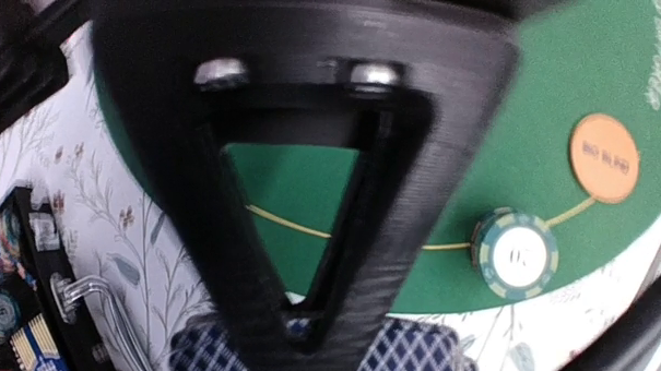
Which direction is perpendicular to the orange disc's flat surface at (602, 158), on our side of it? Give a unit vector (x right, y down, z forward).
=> [-0.17, -0.10, -0.98]
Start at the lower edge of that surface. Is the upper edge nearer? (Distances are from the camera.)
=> Nope
